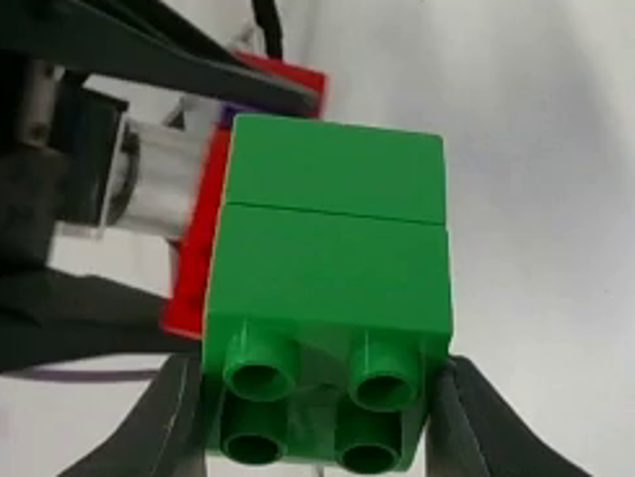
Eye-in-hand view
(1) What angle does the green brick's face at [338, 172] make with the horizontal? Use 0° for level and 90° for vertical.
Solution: 64°
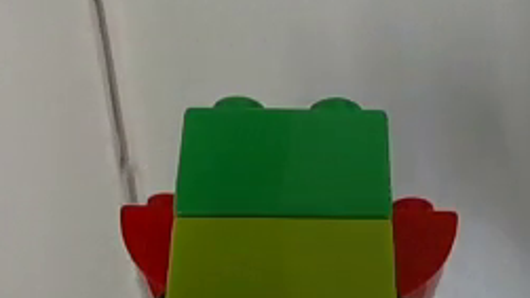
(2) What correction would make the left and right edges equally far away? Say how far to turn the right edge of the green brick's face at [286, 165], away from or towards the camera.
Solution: turn it away from the camera by 4°
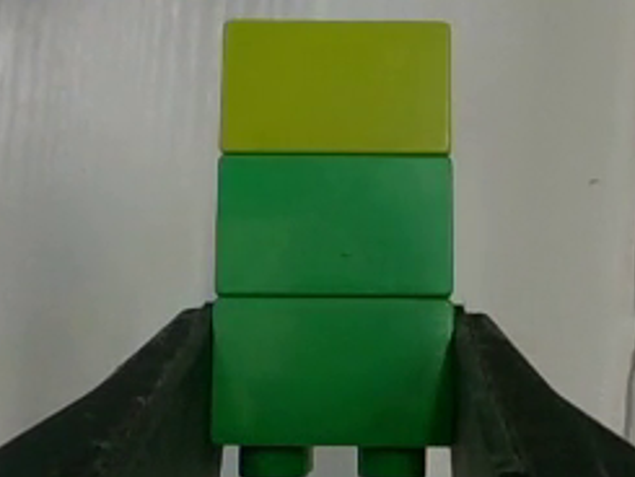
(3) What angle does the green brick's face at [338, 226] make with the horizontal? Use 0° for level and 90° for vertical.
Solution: 18°
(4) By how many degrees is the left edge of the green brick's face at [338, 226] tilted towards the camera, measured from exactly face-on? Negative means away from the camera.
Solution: -1
